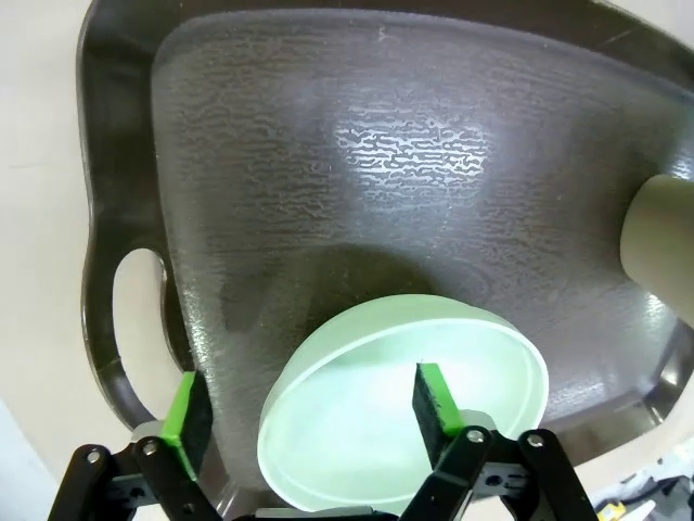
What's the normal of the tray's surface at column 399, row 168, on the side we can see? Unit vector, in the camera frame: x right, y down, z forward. [0.15, 0.41, -0.90]
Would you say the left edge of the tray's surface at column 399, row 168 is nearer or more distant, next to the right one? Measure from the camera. nearer
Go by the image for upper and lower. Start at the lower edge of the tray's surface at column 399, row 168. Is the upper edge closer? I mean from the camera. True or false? true
